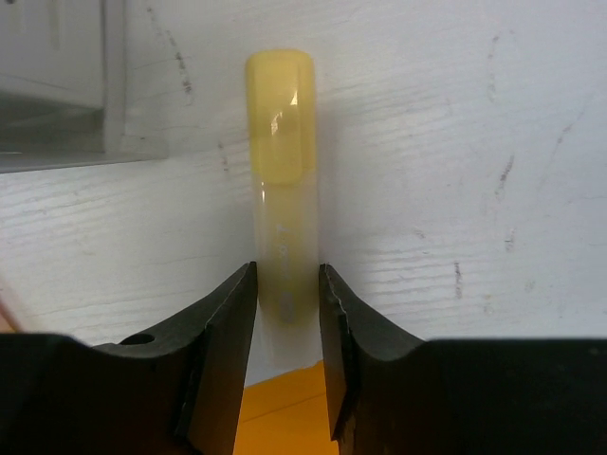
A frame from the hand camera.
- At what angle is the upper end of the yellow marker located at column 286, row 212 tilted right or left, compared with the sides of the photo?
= Left by 1 degree.
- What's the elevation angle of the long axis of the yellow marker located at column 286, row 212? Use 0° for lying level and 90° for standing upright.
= 2 degrees.
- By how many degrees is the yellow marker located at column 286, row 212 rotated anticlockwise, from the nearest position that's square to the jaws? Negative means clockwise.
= 2
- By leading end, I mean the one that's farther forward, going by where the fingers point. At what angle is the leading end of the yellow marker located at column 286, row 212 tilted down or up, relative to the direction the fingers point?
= Up by 53 degrees.
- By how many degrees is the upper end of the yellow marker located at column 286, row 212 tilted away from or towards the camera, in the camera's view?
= Towards the camera by 13 degrees.
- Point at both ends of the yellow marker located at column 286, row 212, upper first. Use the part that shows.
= column 282, row 50 and column 290, row 367
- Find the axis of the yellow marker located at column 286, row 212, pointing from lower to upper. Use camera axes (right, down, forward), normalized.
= x=-0.01, y=-0.97, z=-0.22
